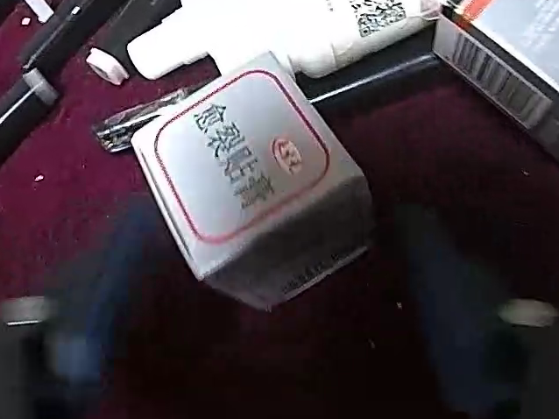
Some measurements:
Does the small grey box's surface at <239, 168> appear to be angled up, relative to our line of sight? Yes.
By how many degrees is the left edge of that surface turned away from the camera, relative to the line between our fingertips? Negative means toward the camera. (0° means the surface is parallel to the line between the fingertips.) 15
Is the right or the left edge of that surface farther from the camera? The left edge.
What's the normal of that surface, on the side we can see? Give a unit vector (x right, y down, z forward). [-0.24, -0.28, -0.93]
